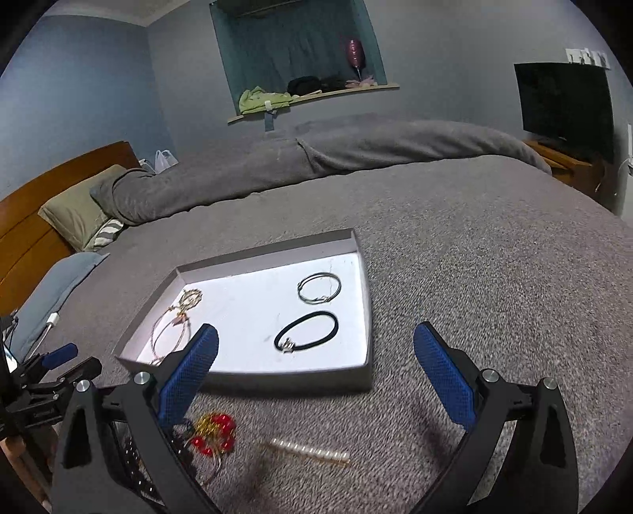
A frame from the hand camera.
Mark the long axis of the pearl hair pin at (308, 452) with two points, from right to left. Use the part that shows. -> (350, 459) and (268, 441)
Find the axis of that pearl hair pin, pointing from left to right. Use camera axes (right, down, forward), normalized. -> x=0.92, y=-0.08, z=-0.37
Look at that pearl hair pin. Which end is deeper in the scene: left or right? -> the left end
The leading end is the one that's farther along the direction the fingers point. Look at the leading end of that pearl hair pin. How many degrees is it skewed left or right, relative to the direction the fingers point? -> left by 69 degrees
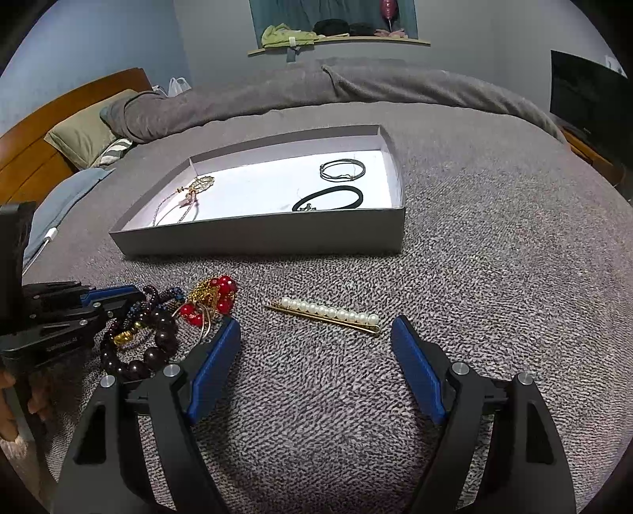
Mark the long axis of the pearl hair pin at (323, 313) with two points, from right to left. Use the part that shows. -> (382, 325) and (266, 299)
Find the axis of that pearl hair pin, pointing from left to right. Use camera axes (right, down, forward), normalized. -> x=0.92, y=0.13, z=-0.37
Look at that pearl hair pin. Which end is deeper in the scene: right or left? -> the left end
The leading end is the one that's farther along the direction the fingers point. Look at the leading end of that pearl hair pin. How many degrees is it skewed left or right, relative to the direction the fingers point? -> left by 66 degrees
